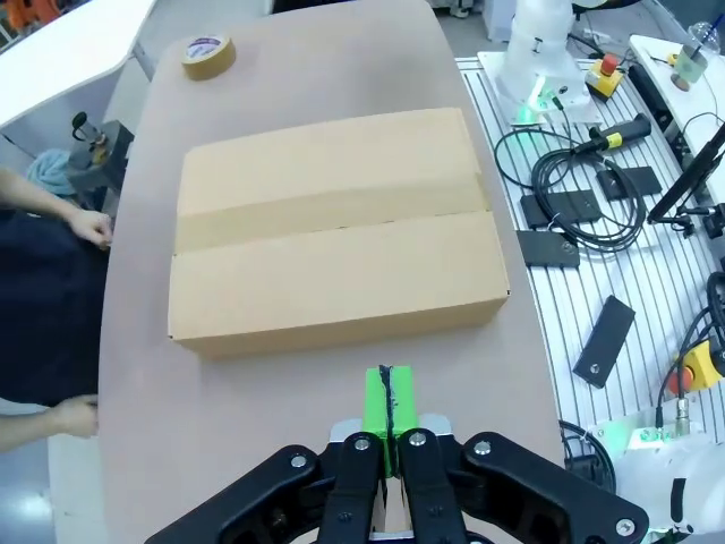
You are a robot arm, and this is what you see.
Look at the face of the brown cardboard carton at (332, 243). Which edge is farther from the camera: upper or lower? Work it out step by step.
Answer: Normal (right, down, forward): x=-0.08, y=-0.37, z=-0.93
Result: upper
